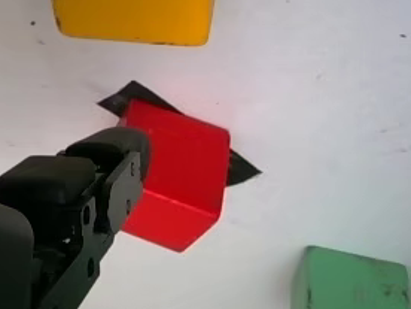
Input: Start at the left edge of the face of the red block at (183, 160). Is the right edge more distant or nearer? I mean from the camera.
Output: More distant
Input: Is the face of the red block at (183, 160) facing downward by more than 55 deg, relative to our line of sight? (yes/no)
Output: No
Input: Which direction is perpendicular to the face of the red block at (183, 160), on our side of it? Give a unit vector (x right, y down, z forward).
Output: [0.38, -0.49, -0.79]
